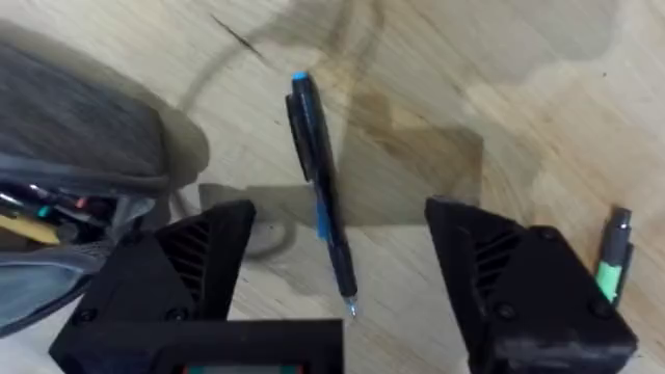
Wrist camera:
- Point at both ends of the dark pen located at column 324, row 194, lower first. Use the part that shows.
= column 354, row 316 and column 294, row 73
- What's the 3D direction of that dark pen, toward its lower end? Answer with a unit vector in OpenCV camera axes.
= x=0.22, y=0.92, z=0.33
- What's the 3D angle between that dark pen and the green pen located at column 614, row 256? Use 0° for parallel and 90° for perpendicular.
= 9°
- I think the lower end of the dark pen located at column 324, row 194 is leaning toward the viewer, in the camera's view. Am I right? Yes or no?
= no
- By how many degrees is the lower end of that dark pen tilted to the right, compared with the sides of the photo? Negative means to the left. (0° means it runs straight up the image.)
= 14
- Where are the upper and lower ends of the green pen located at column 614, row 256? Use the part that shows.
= column 620, row 207 and column 608, row 305
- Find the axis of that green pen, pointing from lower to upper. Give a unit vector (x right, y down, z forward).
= x=-0.08, y=-0.96, z=-0.27
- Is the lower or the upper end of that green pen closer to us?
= upper
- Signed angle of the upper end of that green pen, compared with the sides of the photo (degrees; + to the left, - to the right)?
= -7
